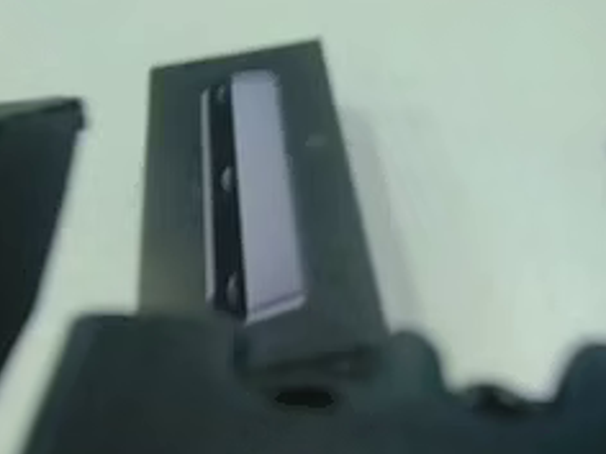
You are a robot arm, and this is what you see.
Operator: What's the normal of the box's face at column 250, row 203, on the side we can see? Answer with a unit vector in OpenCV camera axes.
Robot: (-0.16, -0.66, -0.74)
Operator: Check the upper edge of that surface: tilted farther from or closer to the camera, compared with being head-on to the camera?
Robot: farther
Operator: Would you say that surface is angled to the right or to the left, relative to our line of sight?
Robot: left
